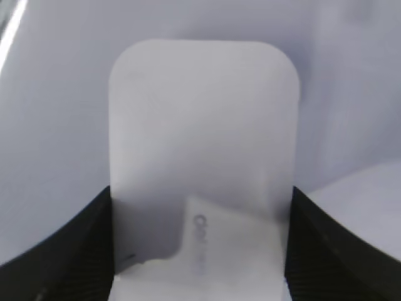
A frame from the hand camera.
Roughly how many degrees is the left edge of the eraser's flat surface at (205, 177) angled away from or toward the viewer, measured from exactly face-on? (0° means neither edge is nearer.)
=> 2° toward
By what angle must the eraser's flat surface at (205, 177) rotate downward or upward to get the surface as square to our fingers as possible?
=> Turn it 15° down
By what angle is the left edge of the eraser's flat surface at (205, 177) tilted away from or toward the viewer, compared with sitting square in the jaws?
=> 1° away
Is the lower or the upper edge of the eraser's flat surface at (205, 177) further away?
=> Lower
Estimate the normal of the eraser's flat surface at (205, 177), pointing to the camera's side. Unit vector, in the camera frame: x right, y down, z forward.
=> [0.01, 0.20, -0.98]
